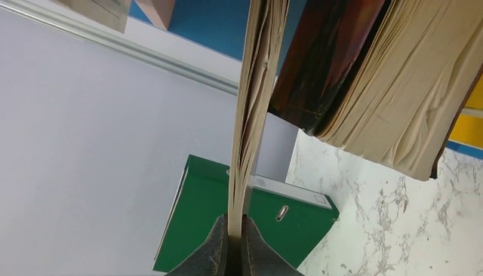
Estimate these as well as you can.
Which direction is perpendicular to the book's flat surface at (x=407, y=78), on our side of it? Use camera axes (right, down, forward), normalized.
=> (-0.02, 0.16, -0.99)
